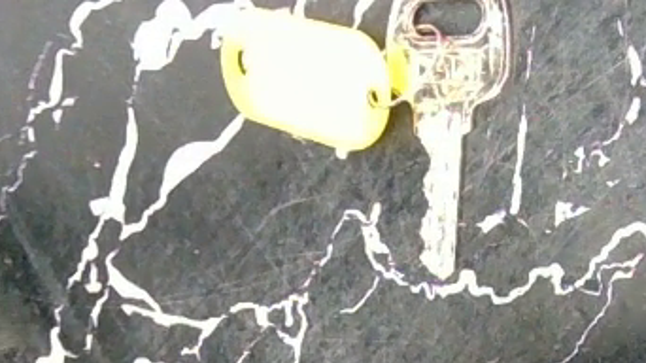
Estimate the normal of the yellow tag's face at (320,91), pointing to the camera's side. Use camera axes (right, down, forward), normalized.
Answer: (-0.66, 0.09, -0.74)
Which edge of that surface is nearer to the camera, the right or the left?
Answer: Right.
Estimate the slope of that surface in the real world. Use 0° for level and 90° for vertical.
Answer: 4 degrees.
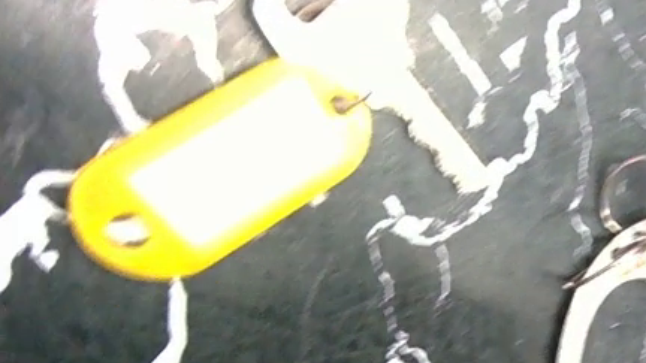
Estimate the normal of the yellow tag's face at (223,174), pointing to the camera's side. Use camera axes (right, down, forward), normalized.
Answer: (0.21, 0.21, -0.96)
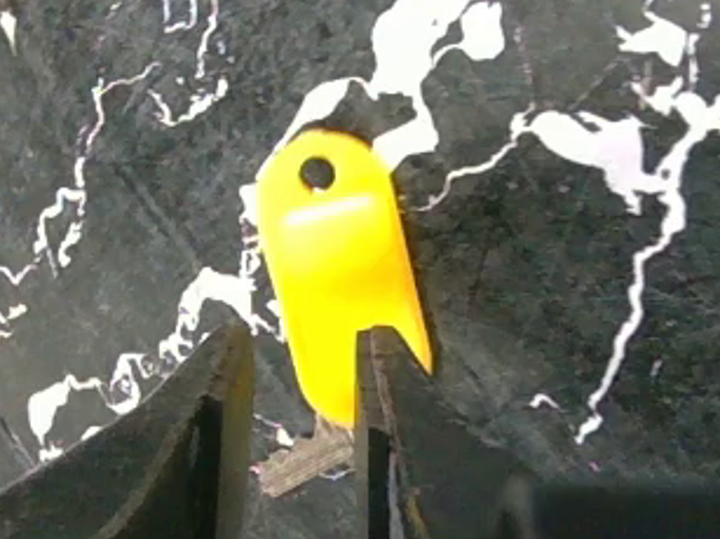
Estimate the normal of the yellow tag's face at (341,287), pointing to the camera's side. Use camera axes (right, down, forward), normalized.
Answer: (-0.10, 0.36, -0.93)
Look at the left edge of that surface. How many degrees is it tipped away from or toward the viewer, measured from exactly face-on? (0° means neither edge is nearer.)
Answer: Away by 7 degrees.
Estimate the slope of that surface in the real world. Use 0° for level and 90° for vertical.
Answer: 31 degrees.
